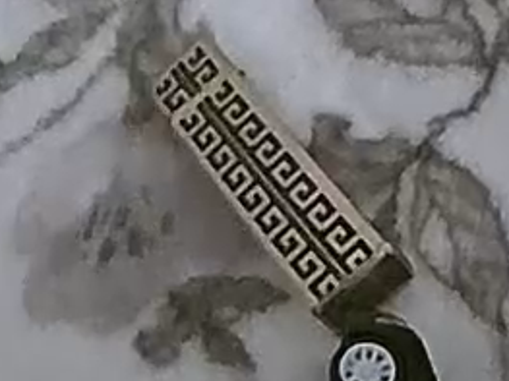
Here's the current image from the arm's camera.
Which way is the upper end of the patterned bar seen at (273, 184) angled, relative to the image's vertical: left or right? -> Left
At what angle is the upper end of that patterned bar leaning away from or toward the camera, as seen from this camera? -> 39 degrees away
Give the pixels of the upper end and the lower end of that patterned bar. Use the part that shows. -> (174, 59) and (375, 308)
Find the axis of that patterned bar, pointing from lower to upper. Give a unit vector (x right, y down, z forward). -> (-0.49, -0.61, 0.62)
